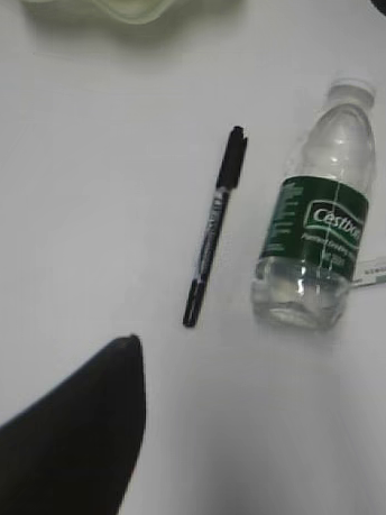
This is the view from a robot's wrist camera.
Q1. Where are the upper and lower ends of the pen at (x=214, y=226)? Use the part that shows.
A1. (x=241, y=127) and (x=186, y=327)

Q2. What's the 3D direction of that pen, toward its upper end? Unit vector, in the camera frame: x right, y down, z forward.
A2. (0.26, -0.94, 0.23)

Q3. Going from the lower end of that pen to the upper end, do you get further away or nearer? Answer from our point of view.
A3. further away

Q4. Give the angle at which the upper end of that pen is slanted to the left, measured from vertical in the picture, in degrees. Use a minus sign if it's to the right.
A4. -15

